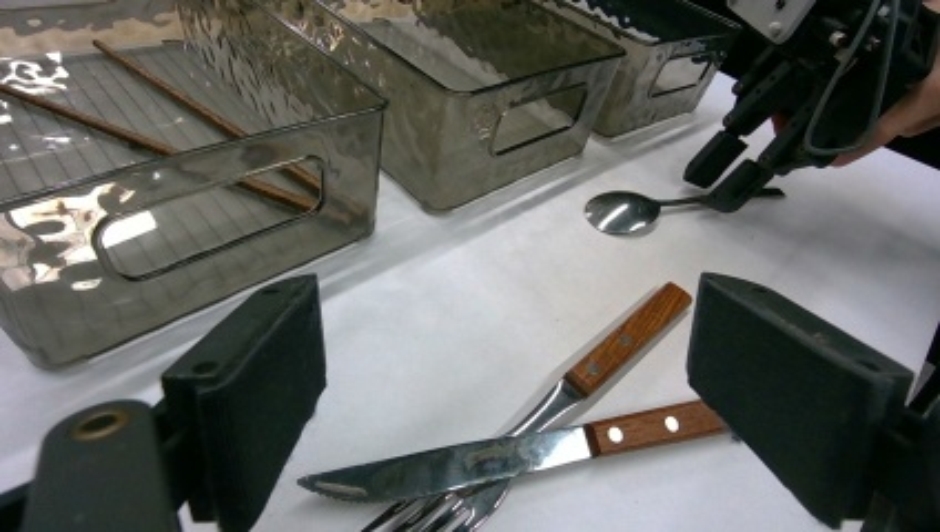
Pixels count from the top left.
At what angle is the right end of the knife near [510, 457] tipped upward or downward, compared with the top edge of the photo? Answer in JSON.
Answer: {"direction": "up", "degrees": 11}
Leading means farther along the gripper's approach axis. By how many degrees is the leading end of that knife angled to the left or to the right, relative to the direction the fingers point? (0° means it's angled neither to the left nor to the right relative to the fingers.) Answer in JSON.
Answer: {"direction": "right", "degrees": 74}
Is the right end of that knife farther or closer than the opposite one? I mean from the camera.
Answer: Farther
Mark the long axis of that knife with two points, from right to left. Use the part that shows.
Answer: [720, 416] and [300, 496]
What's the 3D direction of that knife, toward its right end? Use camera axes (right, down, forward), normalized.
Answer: (0.96, -0.07, 0.27)
